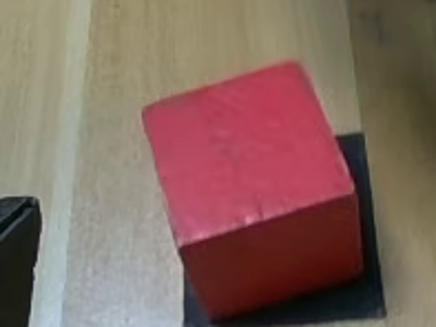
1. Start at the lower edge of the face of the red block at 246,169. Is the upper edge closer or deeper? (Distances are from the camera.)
Deeper
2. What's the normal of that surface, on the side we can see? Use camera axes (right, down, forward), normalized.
(-0.12, -0.56, -0.82)
